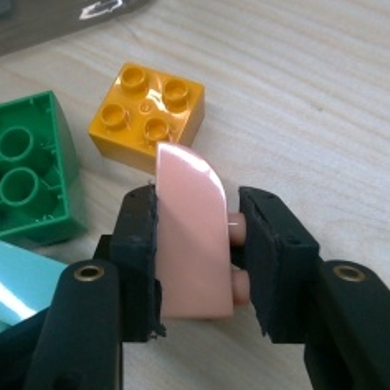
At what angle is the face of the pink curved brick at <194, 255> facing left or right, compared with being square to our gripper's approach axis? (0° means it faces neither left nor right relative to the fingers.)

3° left

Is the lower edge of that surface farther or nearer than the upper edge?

nearer

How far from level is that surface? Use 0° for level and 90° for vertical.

4°

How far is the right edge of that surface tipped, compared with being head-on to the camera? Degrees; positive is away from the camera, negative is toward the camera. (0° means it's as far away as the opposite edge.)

2

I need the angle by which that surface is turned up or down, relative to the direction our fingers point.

39° up

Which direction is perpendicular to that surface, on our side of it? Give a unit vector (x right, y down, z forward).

[0.04, -0.35, -0.94]

